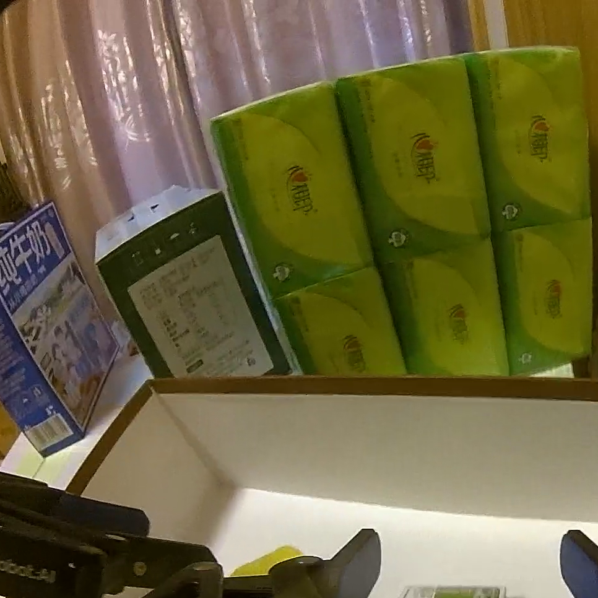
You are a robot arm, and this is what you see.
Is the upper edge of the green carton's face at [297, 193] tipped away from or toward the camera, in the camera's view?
Toward the camera.
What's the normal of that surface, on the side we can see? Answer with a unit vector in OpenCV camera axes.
[-0.06, 0.40, -0.91]
